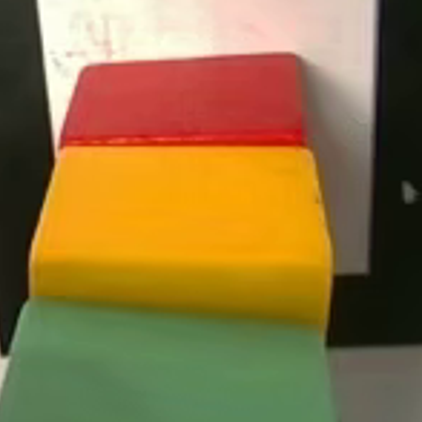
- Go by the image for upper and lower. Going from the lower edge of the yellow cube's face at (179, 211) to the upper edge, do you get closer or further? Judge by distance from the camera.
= Further
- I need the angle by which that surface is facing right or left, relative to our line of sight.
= 0°
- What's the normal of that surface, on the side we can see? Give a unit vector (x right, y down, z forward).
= x=0.01, y=-0.89, z=-0.46
